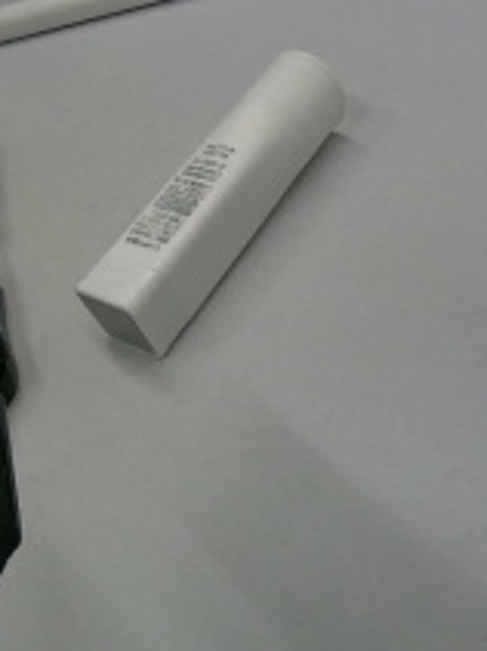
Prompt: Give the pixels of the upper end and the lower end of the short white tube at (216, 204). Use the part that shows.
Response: (328, 66) and (111, 335)

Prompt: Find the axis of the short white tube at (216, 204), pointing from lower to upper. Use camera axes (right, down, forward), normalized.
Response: (0.55, -0.76, 0.36)

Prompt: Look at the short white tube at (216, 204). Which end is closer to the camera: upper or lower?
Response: lower

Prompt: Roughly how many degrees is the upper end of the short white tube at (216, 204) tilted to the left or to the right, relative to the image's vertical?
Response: right by 39 degrees

